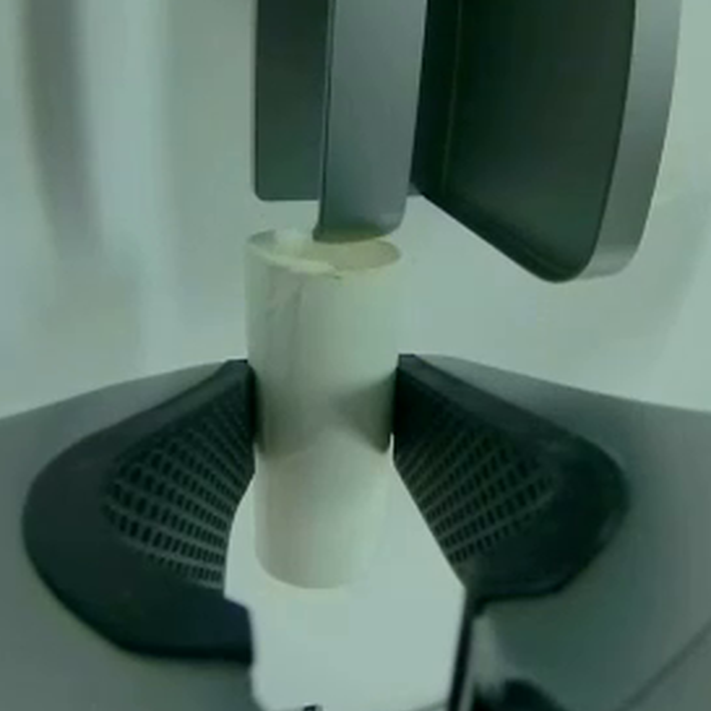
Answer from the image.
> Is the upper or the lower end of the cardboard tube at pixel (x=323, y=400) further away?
the lower end
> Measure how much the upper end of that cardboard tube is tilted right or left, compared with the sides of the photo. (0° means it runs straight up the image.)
right by 1°
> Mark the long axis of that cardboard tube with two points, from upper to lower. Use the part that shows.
(x=324, y=232) and (x=321, y=587)
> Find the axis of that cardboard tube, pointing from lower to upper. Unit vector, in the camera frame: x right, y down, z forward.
(0.03, -0.86, -0.51)
